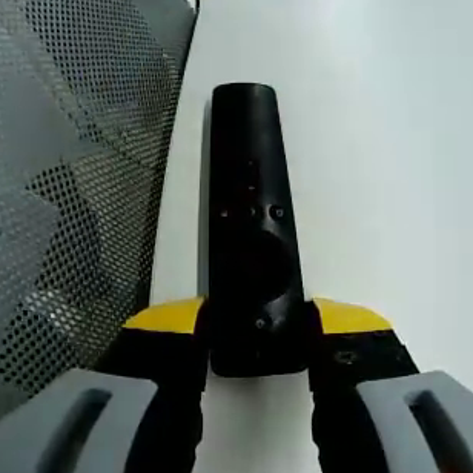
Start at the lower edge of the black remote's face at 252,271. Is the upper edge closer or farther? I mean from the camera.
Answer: Farther
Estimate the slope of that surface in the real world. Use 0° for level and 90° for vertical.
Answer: 3°
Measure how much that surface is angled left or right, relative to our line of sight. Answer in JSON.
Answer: {"direction": "left", "degrees": 1}
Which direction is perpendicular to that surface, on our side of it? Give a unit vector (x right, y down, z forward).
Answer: (-0.05, -0.35, -0.94)
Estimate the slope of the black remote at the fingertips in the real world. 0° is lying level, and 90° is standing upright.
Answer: 3°
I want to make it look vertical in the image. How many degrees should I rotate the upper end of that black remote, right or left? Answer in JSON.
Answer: {"turn": "right", "degrees": 2}
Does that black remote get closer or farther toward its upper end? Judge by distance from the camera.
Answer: Farther
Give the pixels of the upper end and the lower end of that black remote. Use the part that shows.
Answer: 247,83 and 258,376
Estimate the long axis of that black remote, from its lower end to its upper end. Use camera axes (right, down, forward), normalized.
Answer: (-0.01, -0.94, 0.35)
